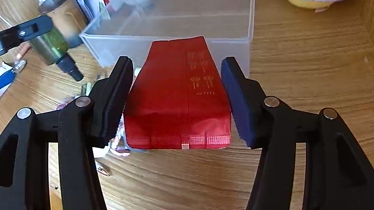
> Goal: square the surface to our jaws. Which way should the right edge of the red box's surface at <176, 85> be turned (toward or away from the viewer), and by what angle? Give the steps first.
Normal (right, down, forward): (-0.03, -0.78, -0.62)
Line between the fingertips: (1.00, -0.01, 0.06)
Result: turn it 3 degrees away from the viewer
